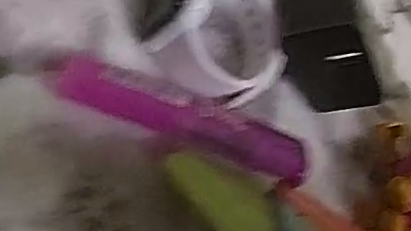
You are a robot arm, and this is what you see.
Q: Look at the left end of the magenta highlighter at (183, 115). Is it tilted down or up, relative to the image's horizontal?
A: Up.
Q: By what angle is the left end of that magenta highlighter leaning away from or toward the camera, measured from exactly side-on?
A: 6 degrees toward the camera.
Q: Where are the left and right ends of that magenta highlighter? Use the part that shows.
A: (56, 68) and (308, 169)
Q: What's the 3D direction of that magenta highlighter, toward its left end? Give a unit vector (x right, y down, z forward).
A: x=-0.92, y=-0.37, z=-0.13
